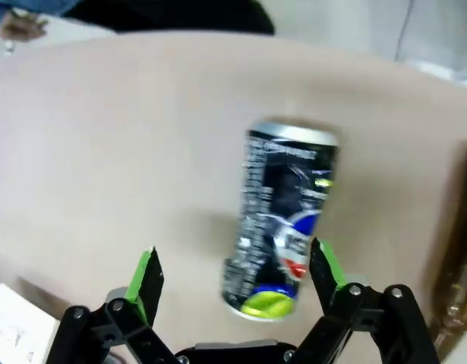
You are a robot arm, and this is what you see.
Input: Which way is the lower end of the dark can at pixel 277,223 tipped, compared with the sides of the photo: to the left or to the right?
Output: Left
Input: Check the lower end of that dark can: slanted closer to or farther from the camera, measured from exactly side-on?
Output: Farther
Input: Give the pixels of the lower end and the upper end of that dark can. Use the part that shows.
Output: 257,319 and 292,125
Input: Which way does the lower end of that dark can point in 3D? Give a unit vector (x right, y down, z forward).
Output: x=-0.12, y=0.97, z=0.20
